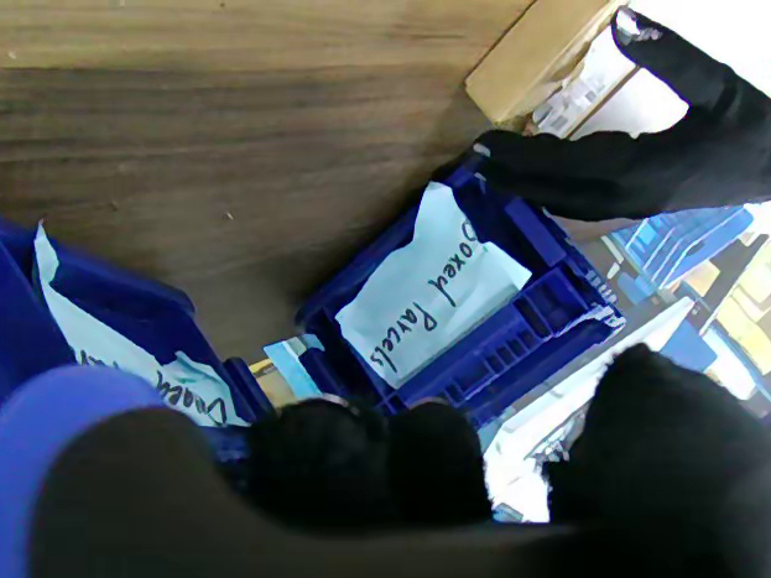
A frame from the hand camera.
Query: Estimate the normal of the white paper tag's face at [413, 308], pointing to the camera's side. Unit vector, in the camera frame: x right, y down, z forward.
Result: (-0.39, 0.14, -0.91)
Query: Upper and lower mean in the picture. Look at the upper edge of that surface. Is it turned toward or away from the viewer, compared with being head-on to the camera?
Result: toward
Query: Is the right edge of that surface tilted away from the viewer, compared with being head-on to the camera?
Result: no
